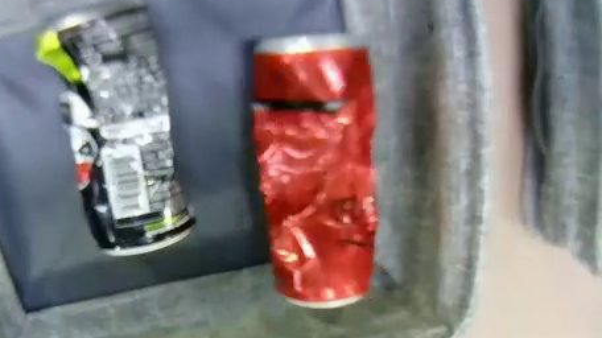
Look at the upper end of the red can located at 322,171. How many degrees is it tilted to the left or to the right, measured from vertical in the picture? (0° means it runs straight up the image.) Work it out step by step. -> Ends: upper 309,35; lower 327,307
Result: 4° left
